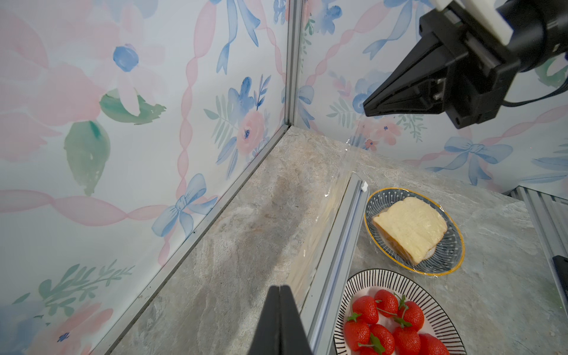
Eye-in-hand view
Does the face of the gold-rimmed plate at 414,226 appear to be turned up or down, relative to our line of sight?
up
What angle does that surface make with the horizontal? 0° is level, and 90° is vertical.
2°
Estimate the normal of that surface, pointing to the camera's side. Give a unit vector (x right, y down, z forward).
x=0.00, y=-0.69, z=-0.72
